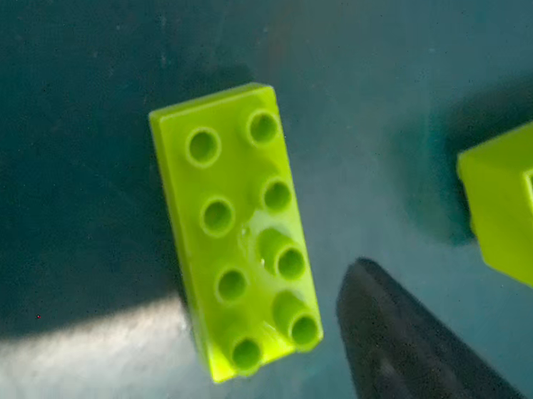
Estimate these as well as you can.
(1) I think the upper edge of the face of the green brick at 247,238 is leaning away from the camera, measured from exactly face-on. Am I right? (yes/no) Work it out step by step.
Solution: Normal (right, down, forward): [0.44, 0.23, -0.87]
Result: No.
